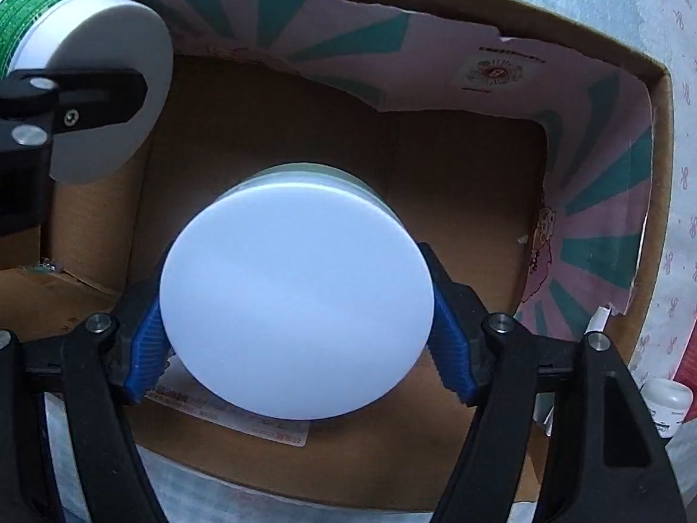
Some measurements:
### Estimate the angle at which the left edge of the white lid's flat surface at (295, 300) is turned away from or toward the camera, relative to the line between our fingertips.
away from the camera by 2°

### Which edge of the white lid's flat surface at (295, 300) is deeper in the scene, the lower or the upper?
the lower edge

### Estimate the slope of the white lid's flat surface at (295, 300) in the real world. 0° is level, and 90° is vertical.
9°

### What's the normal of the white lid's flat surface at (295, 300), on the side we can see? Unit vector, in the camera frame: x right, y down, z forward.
x=0.11, y=0.28, z=-0.95

